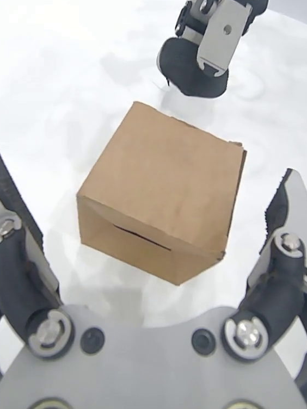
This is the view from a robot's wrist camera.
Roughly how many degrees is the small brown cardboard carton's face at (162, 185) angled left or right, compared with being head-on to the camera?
14° right
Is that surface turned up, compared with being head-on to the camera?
yes
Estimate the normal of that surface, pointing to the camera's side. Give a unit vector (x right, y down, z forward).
x=0.18, y=-0.38, z=-0.91
